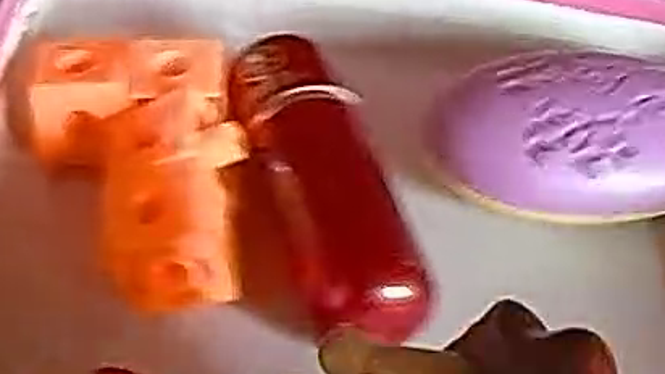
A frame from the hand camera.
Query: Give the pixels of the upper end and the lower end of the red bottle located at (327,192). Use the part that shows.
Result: (271,35) and (386,348)
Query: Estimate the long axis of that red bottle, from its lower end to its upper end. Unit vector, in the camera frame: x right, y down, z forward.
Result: (-0.29, -0.79, 0.54)
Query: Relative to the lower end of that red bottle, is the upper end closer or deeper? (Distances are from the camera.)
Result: Deeper
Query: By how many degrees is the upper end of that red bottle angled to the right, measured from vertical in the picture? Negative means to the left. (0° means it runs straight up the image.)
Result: -20
